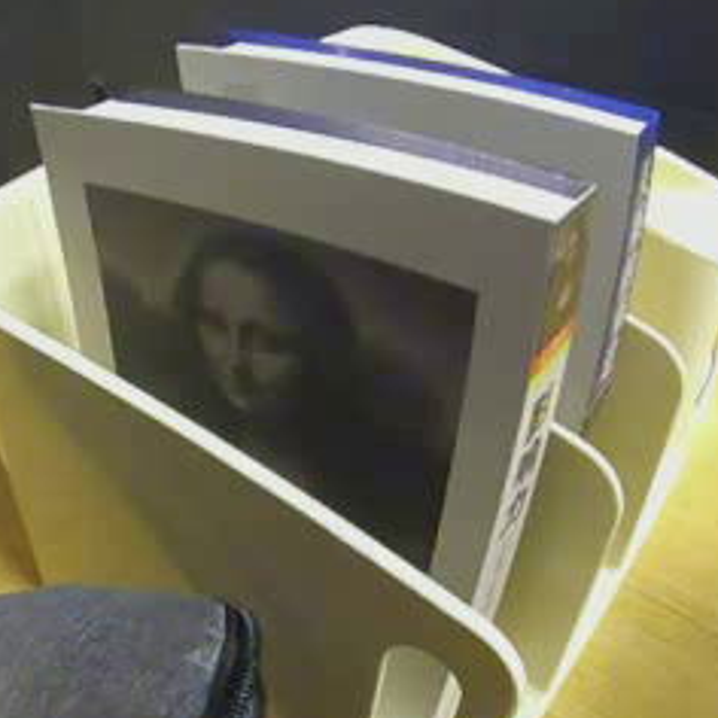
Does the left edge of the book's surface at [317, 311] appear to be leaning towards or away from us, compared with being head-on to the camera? away
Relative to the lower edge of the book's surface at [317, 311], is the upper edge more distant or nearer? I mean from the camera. nearer
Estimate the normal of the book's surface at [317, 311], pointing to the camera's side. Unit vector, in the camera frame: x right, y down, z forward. (-0.56, 0.42, -0.72)
